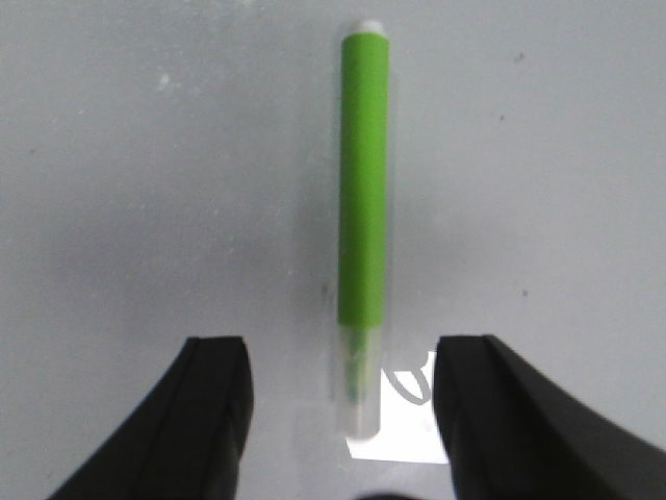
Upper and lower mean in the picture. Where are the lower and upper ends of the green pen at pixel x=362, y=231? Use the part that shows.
x=358, y=438 and x=366, y=21
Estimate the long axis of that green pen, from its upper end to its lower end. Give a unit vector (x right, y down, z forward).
[-0.02, 1.00, 0.09]
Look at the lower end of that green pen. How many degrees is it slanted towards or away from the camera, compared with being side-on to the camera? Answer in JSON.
{"direction": "away", "degrees": 3}
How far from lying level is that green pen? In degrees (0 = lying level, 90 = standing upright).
4 deg
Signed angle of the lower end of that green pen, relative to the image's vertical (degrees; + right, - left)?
-1
